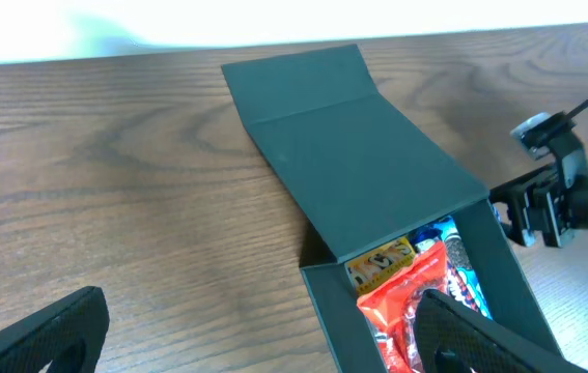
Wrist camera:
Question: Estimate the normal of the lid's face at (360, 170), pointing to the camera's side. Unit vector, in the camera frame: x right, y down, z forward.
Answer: (0.19, -0.64, -0.74)

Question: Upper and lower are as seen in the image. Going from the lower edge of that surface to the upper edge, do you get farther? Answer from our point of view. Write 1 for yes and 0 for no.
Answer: 1

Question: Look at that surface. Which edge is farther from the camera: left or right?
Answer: Right.

